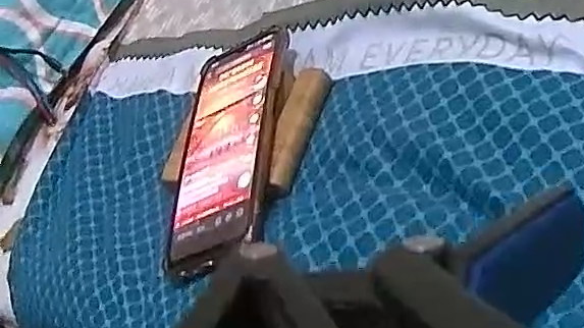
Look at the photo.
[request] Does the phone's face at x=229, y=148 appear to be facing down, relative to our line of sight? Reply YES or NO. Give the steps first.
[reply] Normal (right, down, forward): x=-0.61, y=-0.55, z=-0.58
Result: NO
